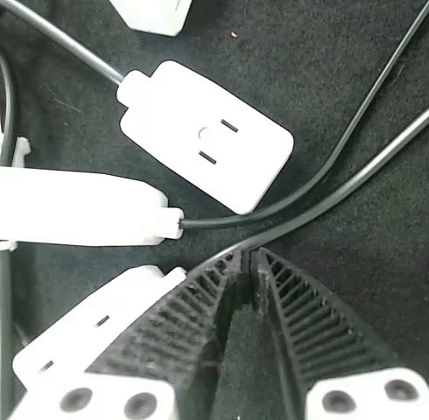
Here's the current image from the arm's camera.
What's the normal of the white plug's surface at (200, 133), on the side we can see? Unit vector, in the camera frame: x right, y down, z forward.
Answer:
x=-0.28, y=-0.07, z=-0.96
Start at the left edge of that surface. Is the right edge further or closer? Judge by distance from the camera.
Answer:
Closer
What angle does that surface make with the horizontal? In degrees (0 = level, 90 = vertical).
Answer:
4 deg
